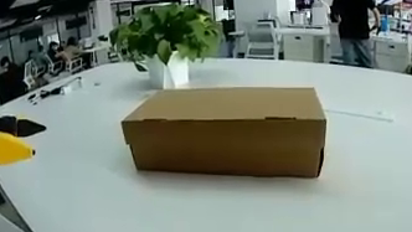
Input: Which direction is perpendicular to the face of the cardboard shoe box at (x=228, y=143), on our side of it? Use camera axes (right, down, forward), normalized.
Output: [-0.27, 0.40, -0.88]
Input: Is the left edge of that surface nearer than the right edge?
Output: no
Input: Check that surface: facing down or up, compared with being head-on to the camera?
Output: down
